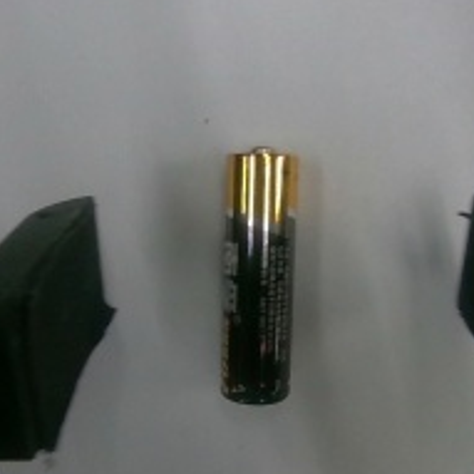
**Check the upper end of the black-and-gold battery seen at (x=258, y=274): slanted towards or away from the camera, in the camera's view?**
Towards the camera.

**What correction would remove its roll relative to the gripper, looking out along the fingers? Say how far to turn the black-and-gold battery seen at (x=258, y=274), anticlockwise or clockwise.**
Turn it 3 degrees anticlockwise.

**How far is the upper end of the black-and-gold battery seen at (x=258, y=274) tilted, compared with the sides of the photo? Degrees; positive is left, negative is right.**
-4

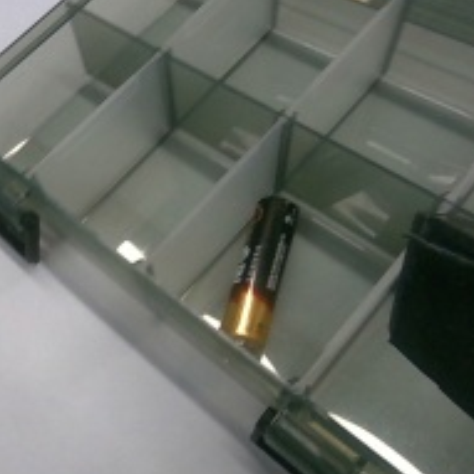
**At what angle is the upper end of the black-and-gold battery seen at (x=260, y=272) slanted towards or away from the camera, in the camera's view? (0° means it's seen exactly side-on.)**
26 degrees away from the camera.

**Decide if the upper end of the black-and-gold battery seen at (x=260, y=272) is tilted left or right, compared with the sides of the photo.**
Right.

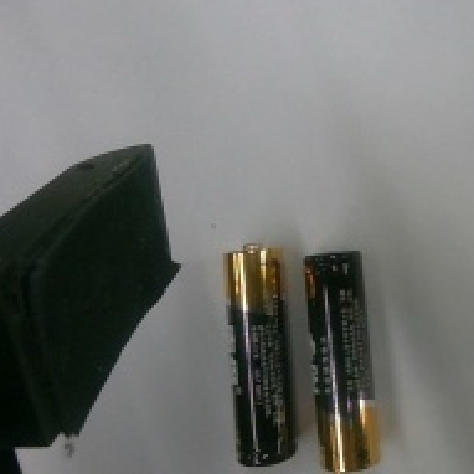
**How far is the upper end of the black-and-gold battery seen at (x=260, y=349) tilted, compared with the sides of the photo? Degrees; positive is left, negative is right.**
5

